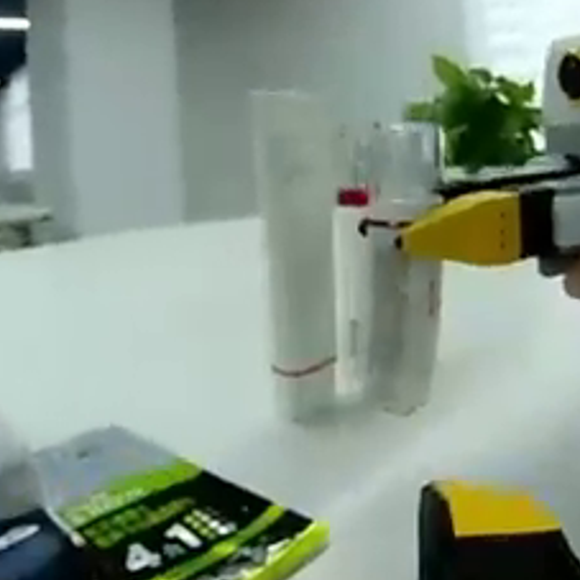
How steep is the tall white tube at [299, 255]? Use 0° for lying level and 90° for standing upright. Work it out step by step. Ends: upper [284, 90]; lower [307, 420]
Axis, lower to upper (right, down, forward): [-0.07, -0.98, -0.20]
Up: [-0.03, -0.97, -0.25]
Result: 87 degrees
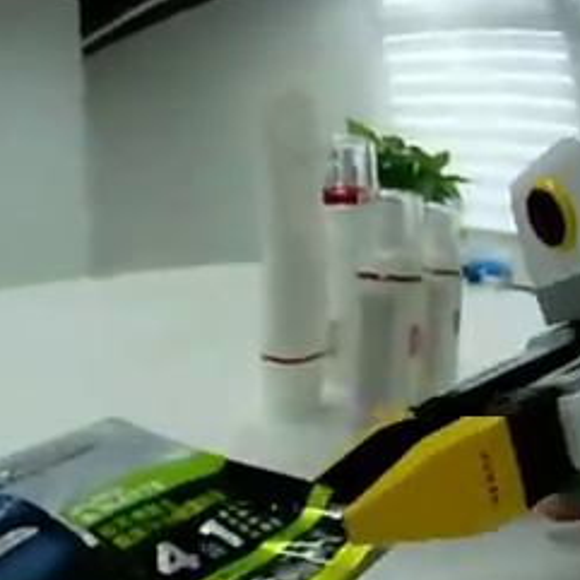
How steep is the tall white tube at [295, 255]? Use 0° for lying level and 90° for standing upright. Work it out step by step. Ends: upper [288, 92]; lower [291, 420]
Axis, lower to upper (right, down, forward): [0.02, -0.99, -0.11]
Up: [0.02, -0.99, -0.12]
Result: 89 degrees
